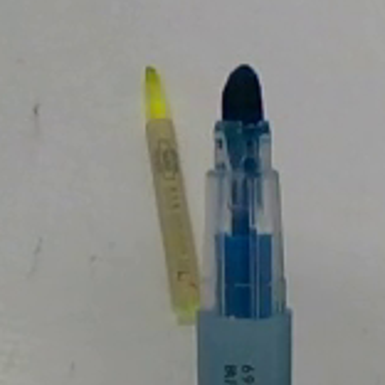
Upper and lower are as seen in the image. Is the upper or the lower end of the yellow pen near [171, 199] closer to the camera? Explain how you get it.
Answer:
Ends: upper [150, 67]; lower [191, 322]
Axis, lower to upper (right, down, forward): (-0.14, -0.89, 0.44)
Result: Lower
